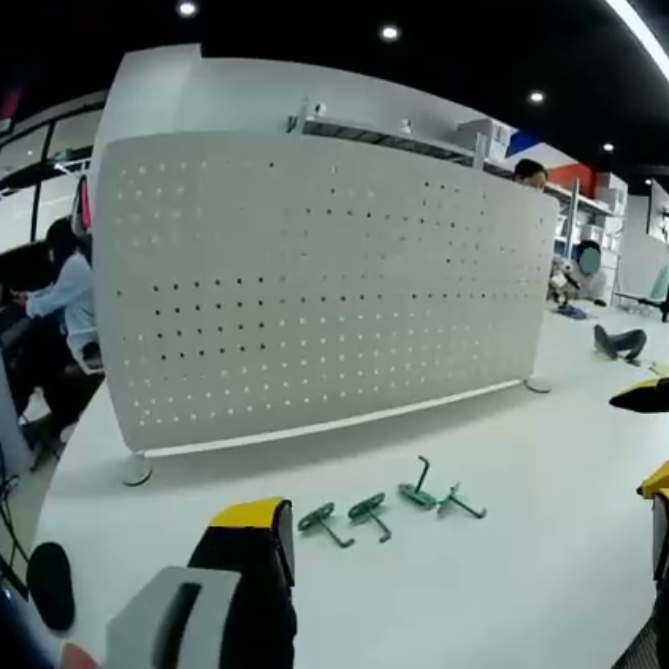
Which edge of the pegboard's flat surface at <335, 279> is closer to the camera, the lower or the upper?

Upper

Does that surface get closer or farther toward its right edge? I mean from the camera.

Farther

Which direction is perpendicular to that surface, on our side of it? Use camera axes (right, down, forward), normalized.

[0.30, 0.27, -0.91]

